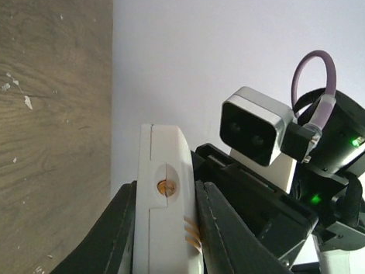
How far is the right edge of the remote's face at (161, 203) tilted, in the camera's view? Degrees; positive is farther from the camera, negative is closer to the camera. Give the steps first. Normal (right, down, forward): [-0.01, -0.60, -0.80]
Result: -4
